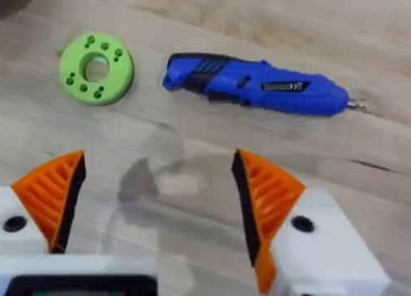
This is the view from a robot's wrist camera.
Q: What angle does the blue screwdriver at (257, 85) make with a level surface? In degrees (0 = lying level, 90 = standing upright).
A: 1 degree
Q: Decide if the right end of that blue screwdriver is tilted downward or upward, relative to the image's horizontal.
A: down
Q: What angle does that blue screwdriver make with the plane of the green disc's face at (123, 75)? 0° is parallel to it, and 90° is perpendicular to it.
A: 1 degree
